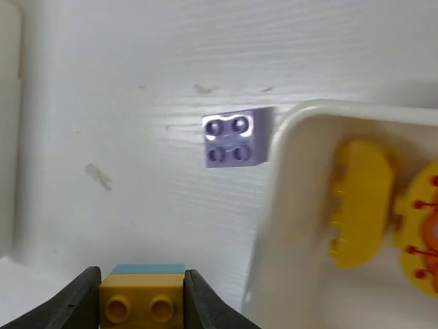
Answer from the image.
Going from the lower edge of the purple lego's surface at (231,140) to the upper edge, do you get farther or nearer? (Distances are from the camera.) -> nearer
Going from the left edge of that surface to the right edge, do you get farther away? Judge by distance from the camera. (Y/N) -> N
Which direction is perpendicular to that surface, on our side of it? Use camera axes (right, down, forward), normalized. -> (-0.40, 0.18, -0.90)
